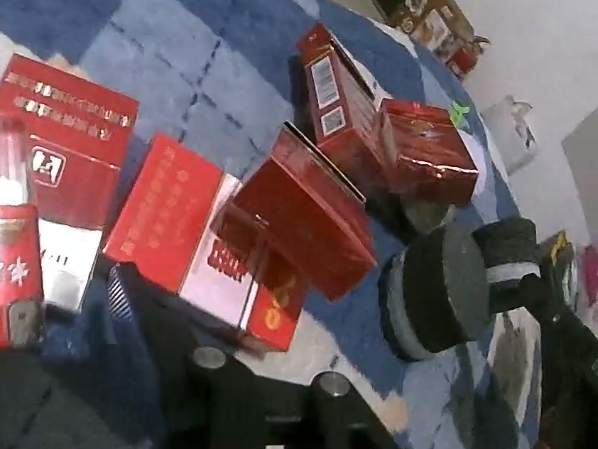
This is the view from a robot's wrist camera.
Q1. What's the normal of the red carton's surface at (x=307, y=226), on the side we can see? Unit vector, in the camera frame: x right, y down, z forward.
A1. (-0.16, 0.45, -0.88)

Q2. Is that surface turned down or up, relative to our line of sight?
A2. Down

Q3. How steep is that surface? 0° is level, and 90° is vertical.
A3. 68 degrees

